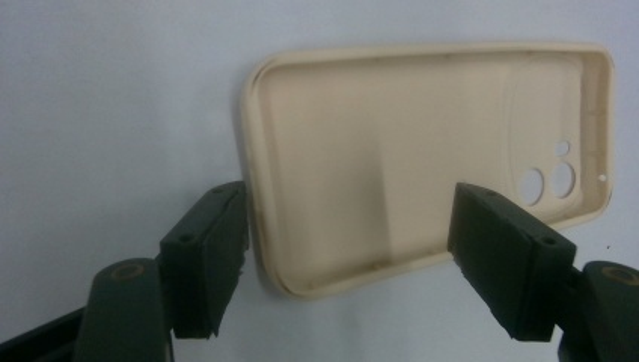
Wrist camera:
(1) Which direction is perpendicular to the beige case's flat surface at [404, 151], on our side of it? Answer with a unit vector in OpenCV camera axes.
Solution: [0.33, 0.12, -0.94]
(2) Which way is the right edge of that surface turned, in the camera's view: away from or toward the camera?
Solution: away
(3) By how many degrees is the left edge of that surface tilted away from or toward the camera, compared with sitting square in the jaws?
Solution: 19 deg toward
